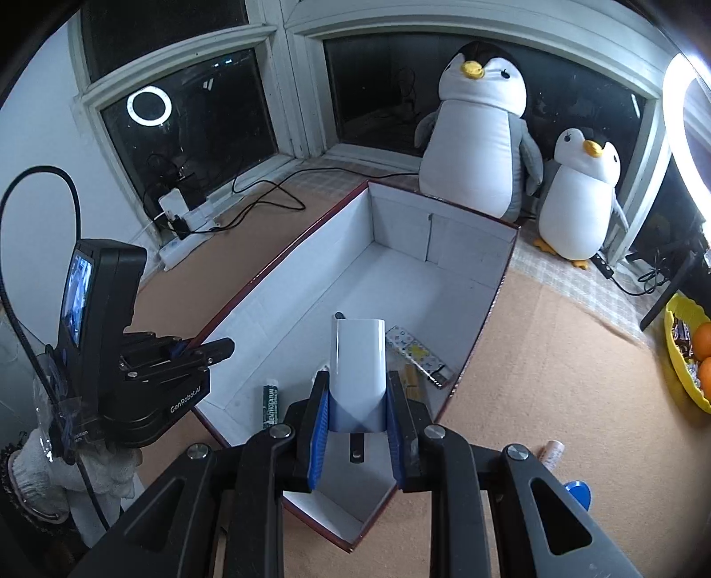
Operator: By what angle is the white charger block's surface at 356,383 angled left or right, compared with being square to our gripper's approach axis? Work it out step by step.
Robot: Normal (right, down, forward): [-0.02, -0.41, -0.91]
Fingers: [0.00, -0.19, 0.98]
Result: Left by 1 degree.
